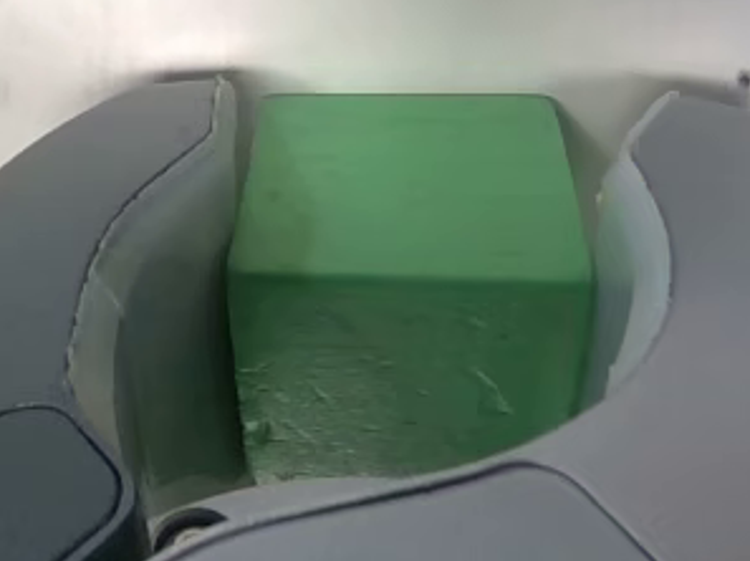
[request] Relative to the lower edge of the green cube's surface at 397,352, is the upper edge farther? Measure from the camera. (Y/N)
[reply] N
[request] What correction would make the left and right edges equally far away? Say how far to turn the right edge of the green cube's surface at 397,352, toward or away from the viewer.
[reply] Turn it 3 degrees away from the viewer.
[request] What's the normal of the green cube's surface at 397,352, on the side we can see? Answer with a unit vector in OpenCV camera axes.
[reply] (-0.05, 0.55, -0.83)
